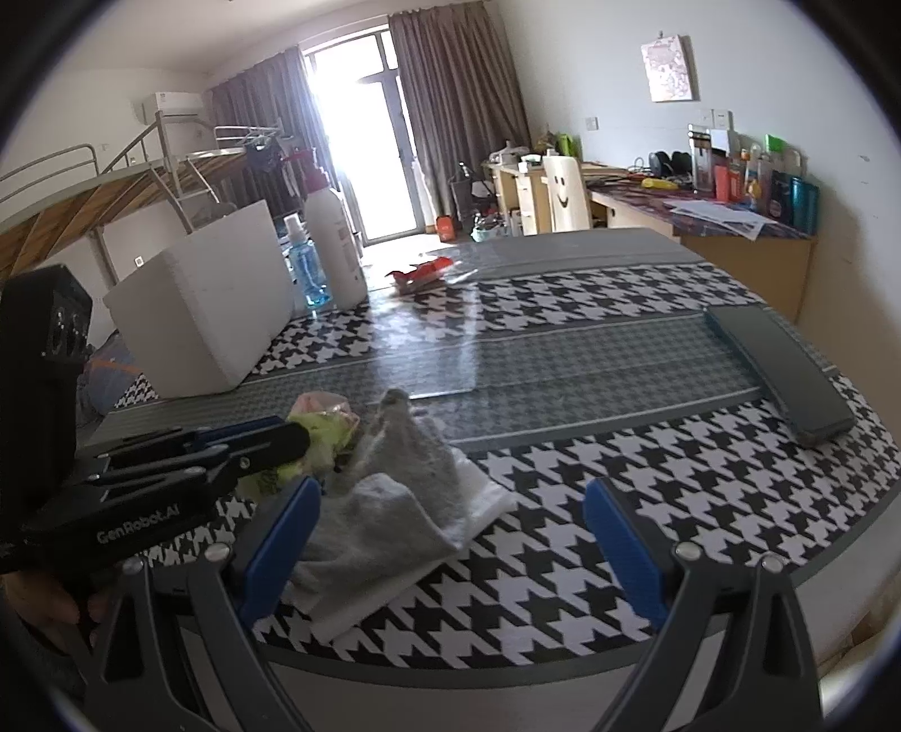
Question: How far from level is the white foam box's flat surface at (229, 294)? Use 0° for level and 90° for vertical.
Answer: 89 deg

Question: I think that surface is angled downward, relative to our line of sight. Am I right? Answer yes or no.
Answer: no

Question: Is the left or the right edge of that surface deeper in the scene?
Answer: the right edge

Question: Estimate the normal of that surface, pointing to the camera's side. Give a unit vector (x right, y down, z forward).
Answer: [0.98, -0.08, -0.18]

